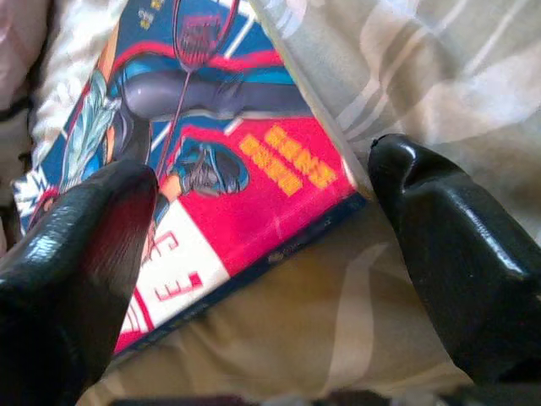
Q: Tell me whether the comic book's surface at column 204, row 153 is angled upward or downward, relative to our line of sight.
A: Upward.
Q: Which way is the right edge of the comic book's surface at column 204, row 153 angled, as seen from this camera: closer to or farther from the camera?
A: Closer to the camera.
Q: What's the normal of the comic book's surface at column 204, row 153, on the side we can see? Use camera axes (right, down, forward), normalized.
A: (-0.61, -0.10, -0.79)
